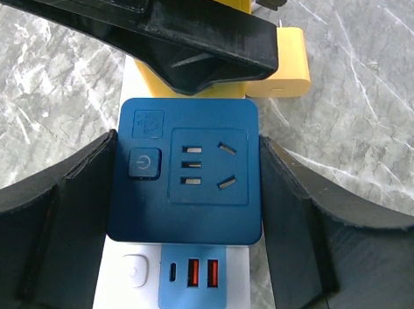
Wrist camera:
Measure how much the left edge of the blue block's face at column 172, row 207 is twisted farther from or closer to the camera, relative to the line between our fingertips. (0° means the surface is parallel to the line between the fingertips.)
2° farther
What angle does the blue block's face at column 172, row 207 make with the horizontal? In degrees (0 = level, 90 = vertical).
4°
